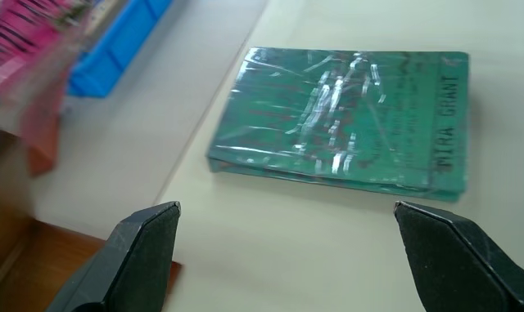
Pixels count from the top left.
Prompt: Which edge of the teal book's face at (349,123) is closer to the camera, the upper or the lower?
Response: The lower edge

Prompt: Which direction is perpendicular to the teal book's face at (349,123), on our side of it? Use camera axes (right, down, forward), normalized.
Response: (-0.25, -0.54, -0.80)

